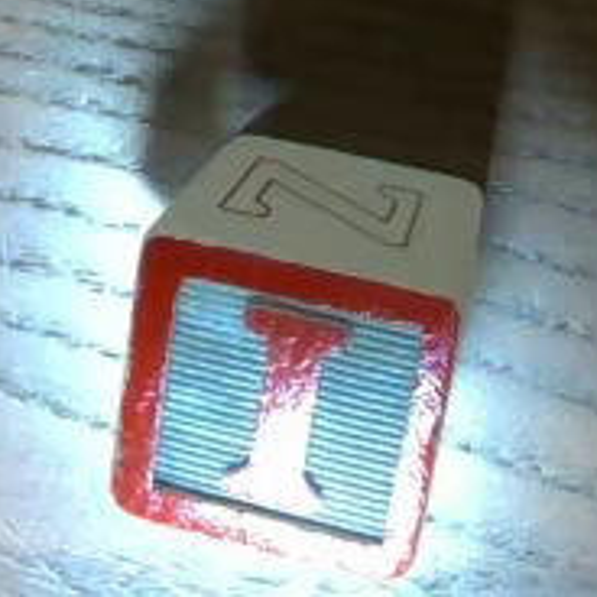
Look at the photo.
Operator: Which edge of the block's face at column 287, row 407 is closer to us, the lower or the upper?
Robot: upper
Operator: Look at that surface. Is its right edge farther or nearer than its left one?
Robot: nearer
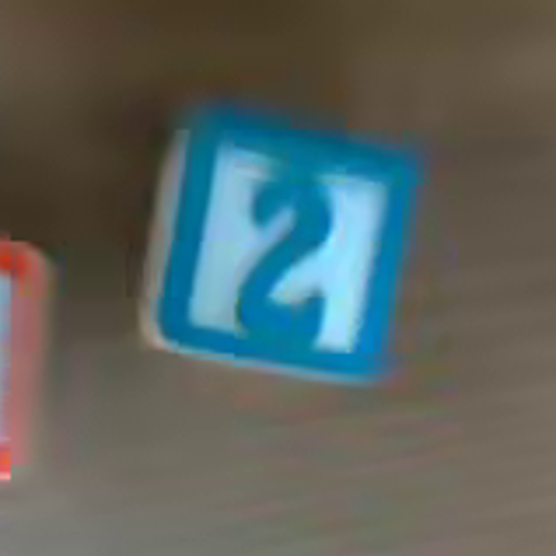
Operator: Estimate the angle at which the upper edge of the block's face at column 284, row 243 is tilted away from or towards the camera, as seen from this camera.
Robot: away by 3 degrees
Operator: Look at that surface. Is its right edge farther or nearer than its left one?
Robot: farther
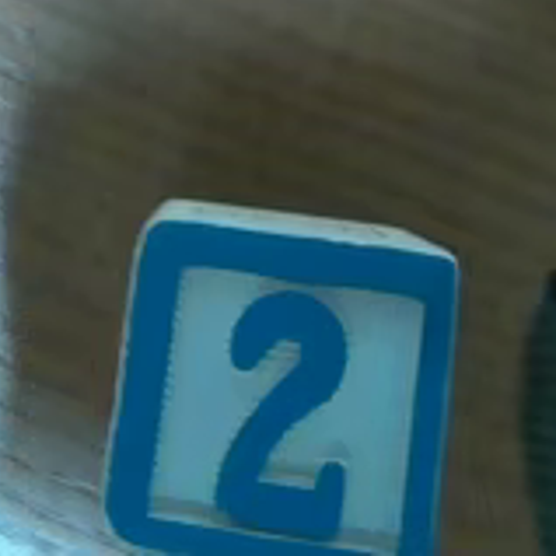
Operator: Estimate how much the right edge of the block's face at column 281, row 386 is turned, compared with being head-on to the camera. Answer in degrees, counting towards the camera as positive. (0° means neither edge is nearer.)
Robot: -3
